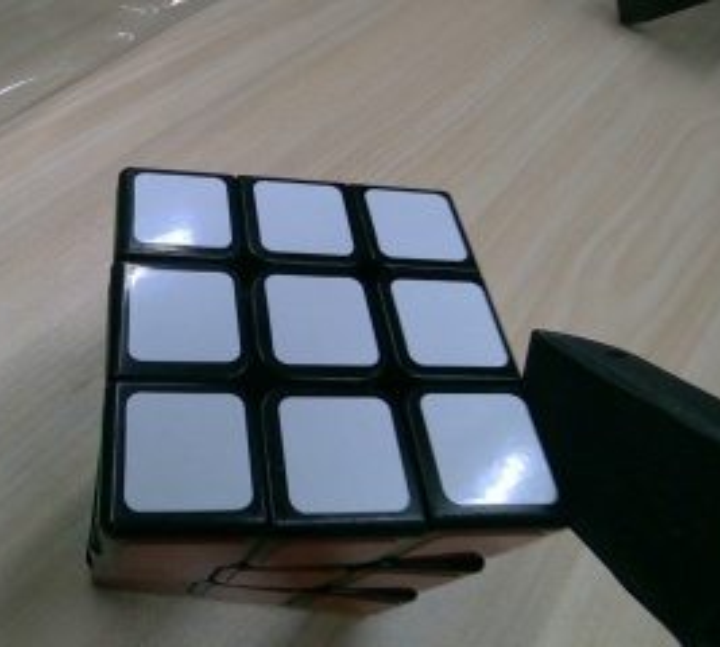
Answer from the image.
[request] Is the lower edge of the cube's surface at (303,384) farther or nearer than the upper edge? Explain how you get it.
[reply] Normal (right, down, forward): x=0.32, y=-0.52, z=-0.79
Result: nearer
